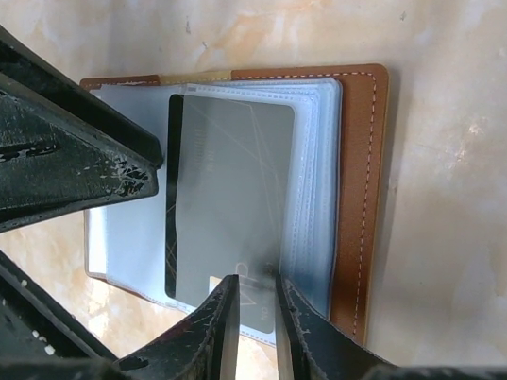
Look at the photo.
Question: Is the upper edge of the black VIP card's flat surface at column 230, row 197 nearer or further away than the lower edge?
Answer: nearer

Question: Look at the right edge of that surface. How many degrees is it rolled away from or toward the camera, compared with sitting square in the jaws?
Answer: 33 degrees toward

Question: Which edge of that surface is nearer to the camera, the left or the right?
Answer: right

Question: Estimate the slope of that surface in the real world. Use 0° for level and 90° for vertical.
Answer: 2 degrees

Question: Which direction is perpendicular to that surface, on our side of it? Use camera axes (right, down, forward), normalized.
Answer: (-0.56, 0.11, -0.82)

